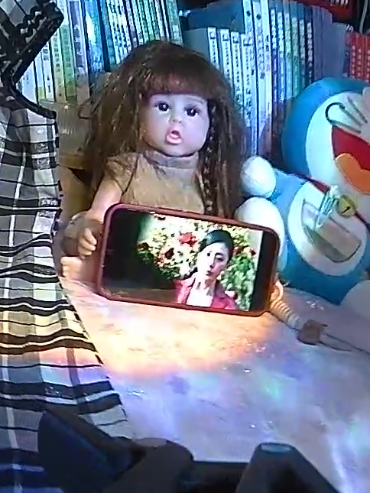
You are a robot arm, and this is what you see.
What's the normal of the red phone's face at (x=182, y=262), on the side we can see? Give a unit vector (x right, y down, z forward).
[0.33, 0.13, -0.93]
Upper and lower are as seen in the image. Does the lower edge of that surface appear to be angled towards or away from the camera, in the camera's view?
away
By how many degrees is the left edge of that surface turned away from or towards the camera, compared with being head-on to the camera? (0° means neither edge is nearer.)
19 degrees towards
